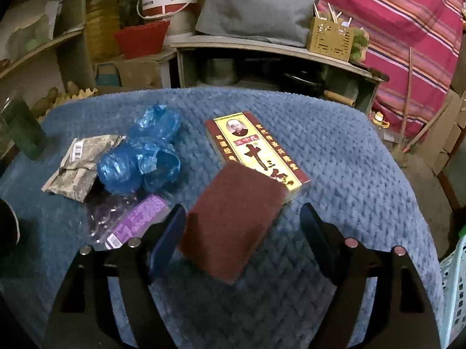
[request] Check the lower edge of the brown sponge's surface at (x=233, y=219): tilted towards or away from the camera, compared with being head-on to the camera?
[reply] towards the camera
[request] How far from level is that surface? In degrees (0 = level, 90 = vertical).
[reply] 12°
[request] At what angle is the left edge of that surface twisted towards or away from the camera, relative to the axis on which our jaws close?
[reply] 5° away from the camera
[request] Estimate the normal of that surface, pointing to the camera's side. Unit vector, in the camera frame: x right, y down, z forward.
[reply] (-0.12, -0.48, -0.87)
